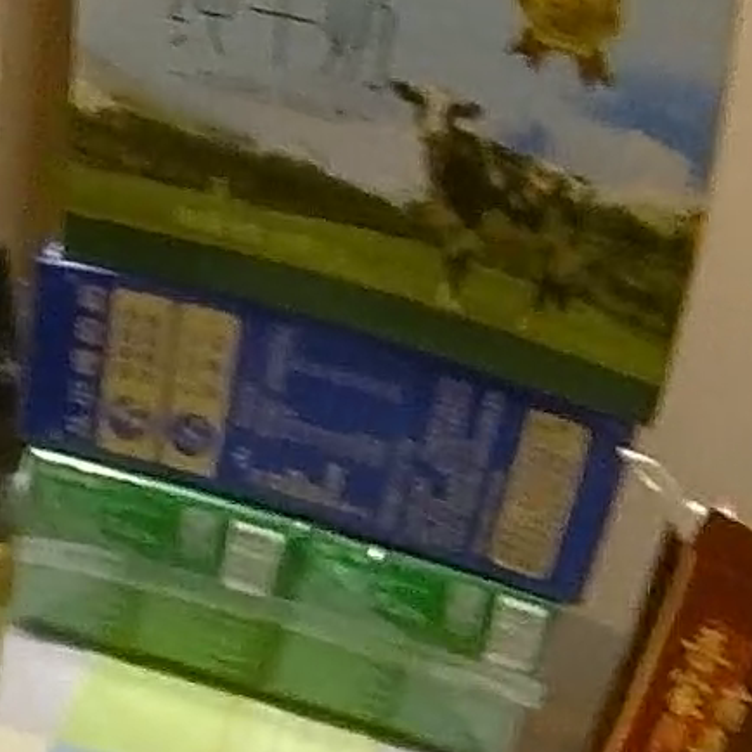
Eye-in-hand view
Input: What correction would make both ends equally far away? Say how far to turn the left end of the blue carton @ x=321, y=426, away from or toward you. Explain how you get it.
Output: Ends: left x=23, y=344; right x=609, y=529
Axis, right to left (right, down, forward): (-0.96, -0.25, -0.07)
Result: Turn it 2° away from me.
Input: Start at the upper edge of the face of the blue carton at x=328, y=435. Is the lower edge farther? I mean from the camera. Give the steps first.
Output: Normal (right, down, forward): (-0.01, 0.30, -0.95)
Result: Yes.
